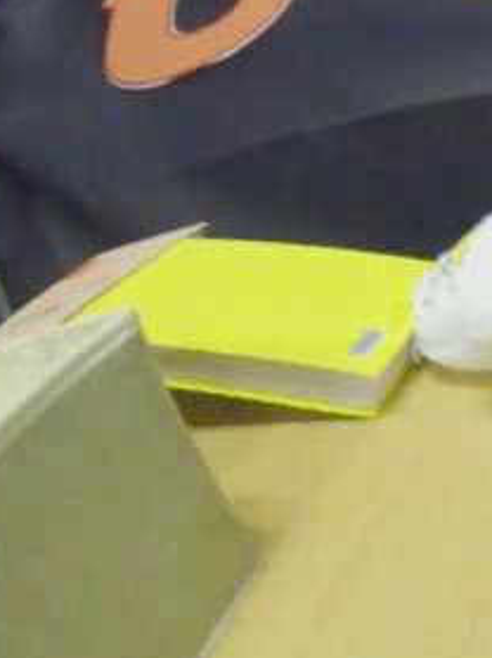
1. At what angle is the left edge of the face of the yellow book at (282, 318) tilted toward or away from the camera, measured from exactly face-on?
Away by 5 deg.
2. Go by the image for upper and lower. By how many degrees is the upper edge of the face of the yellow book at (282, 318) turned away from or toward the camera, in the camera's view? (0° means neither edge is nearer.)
Away by 57 deg.
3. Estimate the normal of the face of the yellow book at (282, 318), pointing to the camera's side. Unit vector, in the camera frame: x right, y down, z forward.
(-0.09, -0.83, -0.54)
